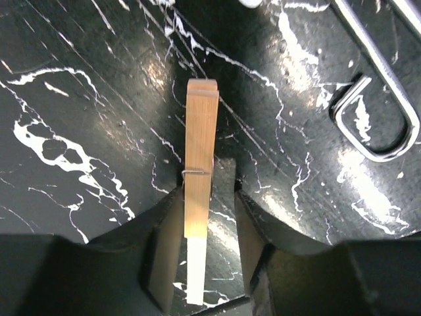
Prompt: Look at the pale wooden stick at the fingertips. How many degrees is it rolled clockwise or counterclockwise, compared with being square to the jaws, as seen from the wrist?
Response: clockwise by 3 degrees

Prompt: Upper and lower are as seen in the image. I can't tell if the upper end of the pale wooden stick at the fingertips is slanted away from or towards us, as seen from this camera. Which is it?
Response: towards us

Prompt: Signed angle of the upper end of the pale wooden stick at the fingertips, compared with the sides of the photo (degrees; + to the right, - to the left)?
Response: 2

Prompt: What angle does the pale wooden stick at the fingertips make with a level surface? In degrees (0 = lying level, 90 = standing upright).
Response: 4 degrees

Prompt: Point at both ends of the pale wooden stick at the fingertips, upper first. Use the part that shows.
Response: [201, 79] and [193, 304]

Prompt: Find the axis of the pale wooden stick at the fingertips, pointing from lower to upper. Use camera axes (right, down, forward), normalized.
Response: (0.06, -0.80, -0.60)

